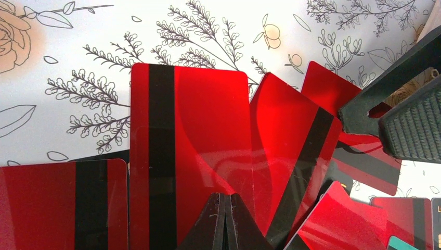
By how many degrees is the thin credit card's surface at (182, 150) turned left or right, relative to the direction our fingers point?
Right by 22°
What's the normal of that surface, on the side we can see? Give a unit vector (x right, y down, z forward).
[0.29, -0.13, -0.95]
